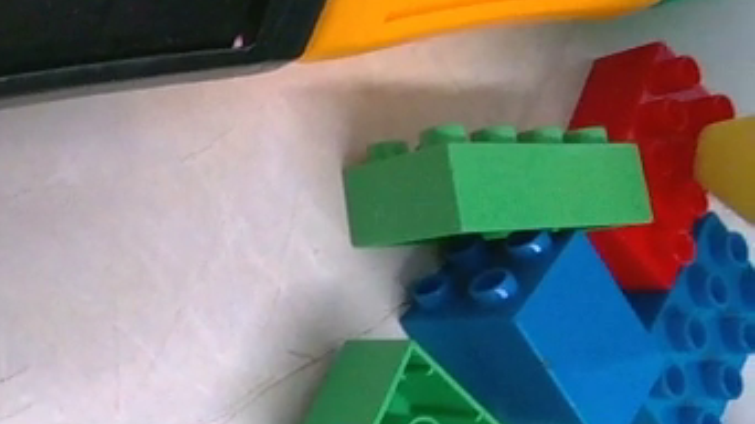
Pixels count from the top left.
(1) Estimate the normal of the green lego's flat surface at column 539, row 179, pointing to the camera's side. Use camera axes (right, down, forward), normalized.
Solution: (0.70, -0.14, -0.70)
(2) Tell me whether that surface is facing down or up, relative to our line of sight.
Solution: Up.
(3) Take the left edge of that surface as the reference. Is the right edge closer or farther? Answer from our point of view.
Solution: Farther.
